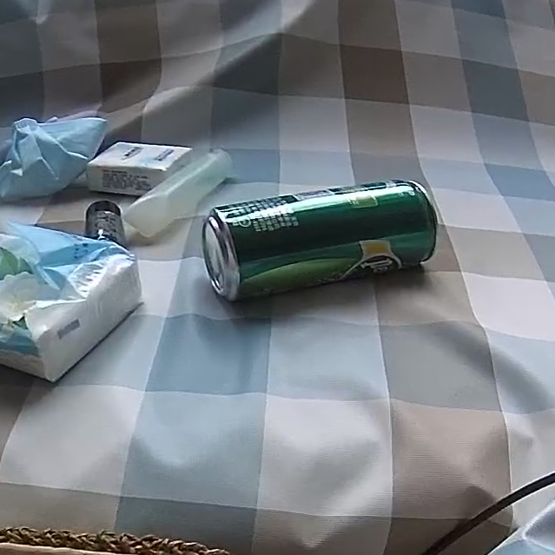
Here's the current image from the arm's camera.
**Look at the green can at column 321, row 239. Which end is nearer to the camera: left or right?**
left

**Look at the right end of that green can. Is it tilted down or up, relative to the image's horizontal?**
up

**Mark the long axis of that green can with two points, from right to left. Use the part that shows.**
column 439, row 219 and column 202, row 263

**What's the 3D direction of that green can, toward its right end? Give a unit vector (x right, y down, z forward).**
x=0.92, y=-0.20, z=0.33

